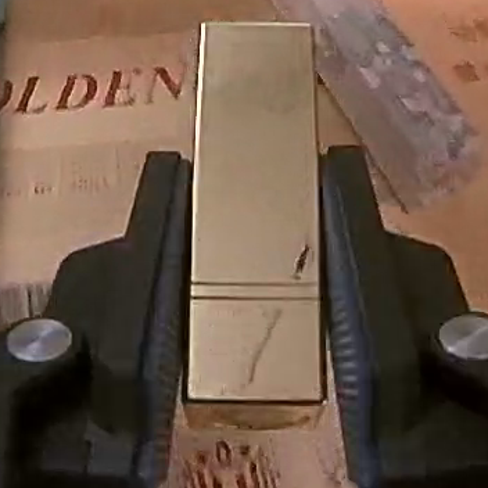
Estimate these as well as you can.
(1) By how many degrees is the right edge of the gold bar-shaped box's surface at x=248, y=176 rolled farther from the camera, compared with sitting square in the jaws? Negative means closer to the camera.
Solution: 2
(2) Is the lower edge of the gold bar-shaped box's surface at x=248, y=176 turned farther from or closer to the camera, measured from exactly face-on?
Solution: closer to the camera
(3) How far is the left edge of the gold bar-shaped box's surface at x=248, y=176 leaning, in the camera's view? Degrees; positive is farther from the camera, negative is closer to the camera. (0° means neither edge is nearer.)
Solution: -2
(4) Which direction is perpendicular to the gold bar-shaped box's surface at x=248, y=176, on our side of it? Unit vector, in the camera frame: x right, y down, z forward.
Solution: (0.03, -0.34, -0.94)
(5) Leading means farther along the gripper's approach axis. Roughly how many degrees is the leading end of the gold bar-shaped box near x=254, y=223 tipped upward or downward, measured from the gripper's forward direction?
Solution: upward by 36 degrees
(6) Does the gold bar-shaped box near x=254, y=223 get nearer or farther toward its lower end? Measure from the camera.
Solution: nearer
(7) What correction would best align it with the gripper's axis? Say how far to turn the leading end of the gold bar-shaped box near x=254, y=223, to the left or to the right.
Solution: turn it to the right by 1 degree
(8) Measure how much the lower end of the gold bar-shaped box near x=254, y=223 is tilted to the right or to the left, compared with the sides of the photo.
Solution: to the right by 1 degree
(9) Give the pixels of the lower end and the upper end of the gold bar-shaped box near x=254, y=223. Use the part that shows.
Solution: x=258, y=422 and x=251, y=22
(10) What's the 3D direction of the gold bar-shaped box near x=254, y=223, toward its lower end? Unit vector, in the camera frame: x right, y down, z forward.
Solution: (0.01, 0.95, -0.32)
